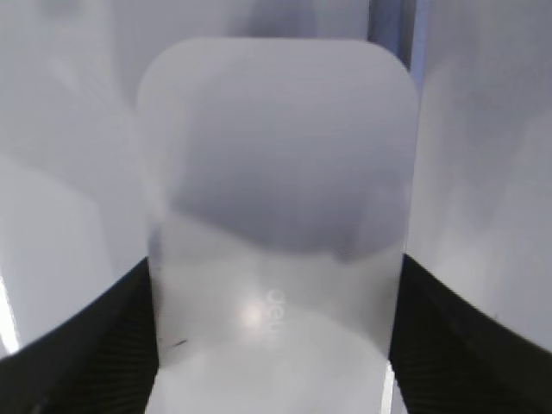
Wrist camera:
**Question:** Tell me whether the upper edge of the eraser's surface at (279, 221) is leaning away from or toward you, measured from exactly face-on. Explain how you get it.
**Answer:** Normal (right, down, forward): x=0.03, y=0.34, z=-0.94
Result: toward

